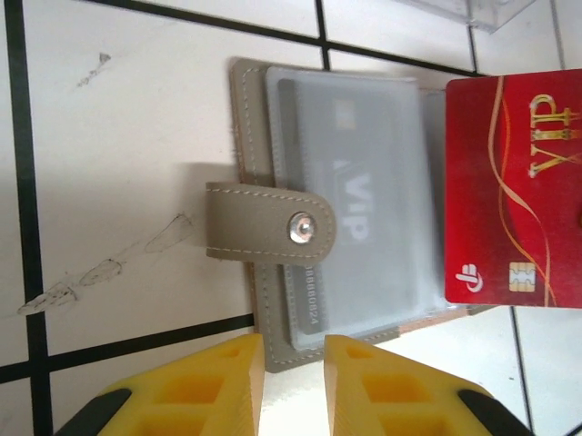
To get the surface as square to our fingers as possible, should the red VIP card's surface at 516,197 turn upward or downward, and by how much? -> Turn it 24 deg down.
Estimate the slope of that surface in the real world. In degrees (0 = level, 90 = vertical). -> 48 deg.
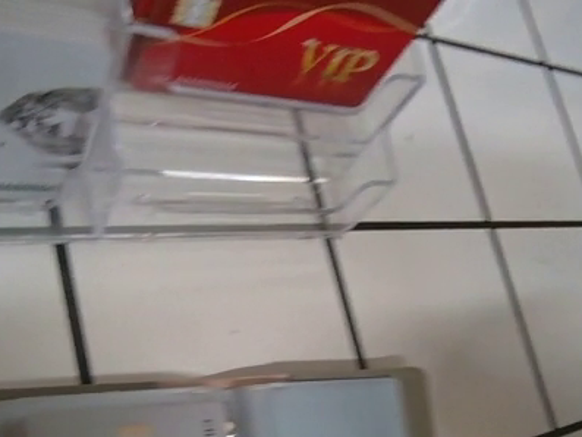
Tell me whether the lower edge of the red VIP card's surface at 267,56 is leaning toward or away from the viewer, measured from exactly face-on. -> Away.
